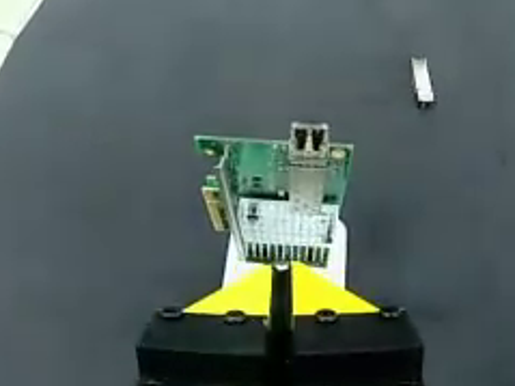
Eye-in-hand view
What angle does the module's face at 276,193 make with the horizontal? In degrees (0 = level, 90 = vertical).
85°

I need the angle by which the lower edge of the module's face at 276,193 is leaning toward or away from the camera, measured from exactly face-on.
57° away

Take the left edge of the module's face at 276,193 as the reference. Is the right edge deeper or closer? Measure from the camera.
Closer

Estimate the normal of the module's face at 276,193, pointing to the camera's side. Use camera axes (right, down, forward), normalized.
x=-0.19, y=0.83, z=-0.53

